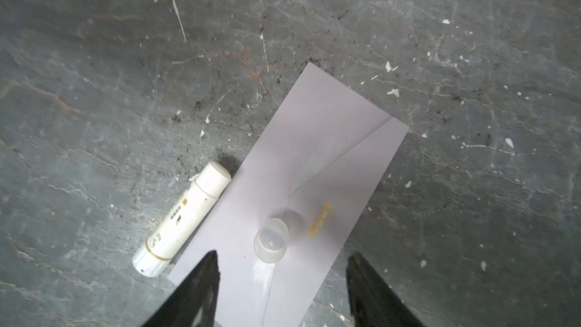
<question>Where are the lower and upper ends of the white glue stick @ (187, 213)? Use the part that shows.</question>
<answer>(141, 273) and (223, 167)</answer>
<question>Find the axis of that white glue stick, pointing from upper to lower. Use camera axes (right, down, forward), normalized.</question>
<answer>(-0.61, 0.79, -0.06)</answer>
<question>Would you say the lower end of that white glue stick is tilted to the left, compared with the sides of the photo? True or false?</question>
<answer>True</answer>
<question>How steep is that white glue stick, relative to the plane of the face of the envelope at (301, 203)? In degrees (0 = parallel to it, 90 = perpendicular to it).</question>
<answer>0 deg</answer>
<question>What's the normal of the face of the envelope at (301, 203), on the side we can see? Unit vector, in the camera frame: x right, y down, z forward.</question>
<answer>(0.02, -0.06, -1.00)</answer>
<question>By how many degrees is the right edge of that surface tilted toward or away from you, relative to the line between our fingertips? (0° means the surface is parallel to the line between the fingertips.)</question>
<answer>1 deg toward</answer>
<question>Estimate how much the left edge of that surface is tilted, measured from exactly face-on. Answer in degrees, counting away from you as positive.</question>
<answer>-4</answer>
